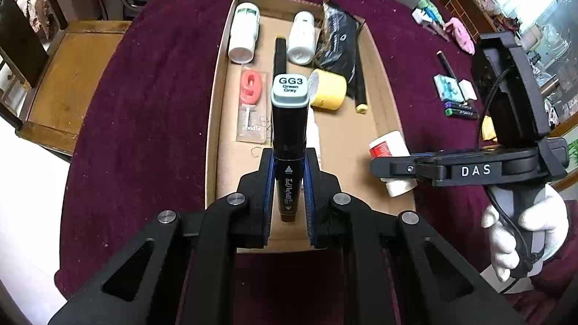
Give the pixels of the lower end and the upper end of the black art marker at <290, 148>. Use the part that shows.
<288, 221> and <292, 74>
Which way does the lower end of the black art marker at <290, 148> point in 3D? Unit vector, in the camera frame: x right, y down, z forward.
x=-0.01, y=0.62, z=0.79
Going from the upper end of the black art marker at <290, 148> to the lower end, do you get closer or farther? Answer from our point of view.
farther
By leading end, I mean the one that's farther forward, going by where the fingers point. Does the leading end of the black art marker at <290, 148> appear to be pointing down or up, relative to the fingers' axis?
down
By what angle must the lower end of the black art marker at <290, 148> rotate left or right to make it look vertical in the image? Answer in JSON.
{"turn": "right", "degrees": 2}
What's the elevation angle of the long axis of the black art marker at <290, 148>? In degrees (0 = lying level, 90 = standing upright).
60 degrees
